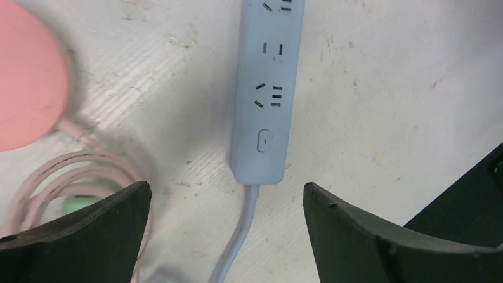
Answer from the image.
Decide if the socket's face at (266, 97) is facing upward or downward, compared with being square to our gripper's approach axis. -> Up
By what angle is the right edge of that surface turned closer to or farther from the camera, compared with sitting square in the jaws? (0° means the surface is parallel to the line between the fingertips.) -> 12 degrees farther
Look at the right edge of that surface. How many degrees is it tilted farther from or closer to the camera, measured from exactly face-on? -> 17 degrees farther
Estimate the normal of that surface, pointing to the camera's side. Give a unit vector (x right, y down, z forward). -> [0.25, 0.21, -0.95]
